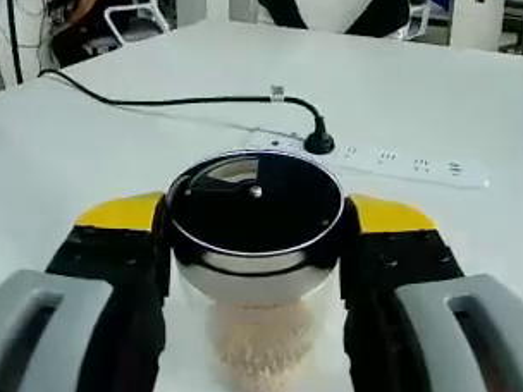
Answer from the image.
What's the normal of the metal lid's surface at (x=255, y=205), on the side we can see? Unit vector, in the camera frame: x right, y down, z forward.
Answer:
[-0.01, -0.74, -0.67]
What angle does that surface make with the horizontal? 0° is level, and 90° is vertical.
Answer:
3 deg
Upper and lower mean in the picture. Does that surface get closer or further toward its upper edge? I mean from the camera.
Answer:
further
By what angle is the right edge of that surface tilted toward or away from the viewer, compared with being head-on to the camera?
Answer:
toward the viewer by 2 deg
